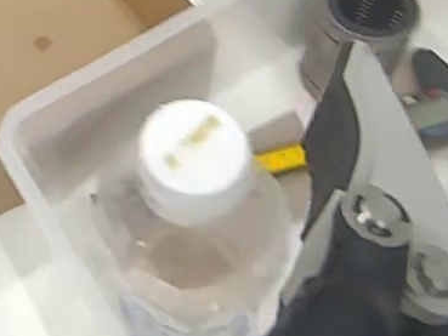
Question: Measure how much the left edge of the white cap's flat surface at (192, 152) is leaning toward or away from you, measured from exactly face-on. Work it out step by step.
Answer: Normal (right, down, forward): (0.14, -0.32, -0.94)
Result: Toward me by 6°

